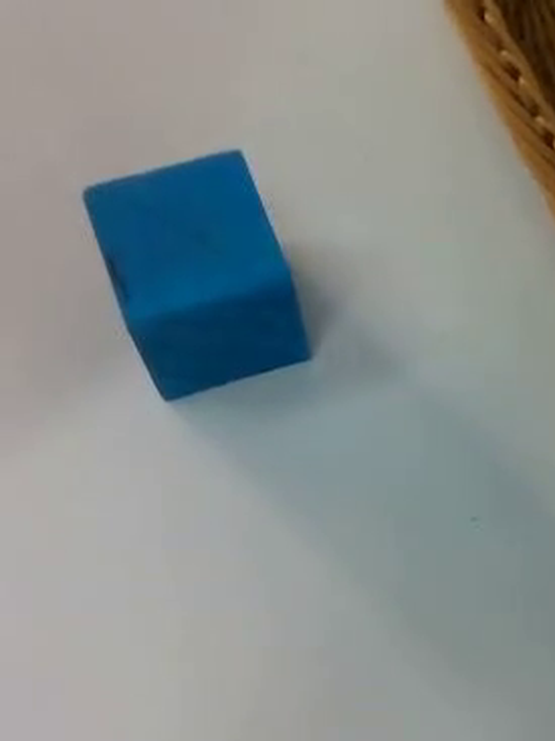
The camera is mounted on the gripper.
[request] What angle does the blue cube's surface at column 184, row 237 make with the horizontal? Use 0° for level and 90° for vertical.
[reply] 3°
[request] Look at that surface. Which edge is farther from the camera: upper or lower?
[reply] the upper edge
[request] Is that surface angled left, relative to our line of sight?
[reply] yep
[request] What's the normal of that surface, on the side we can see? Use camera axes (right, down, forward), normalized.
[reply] x=-0.14, y=-0.49, z=-0.86
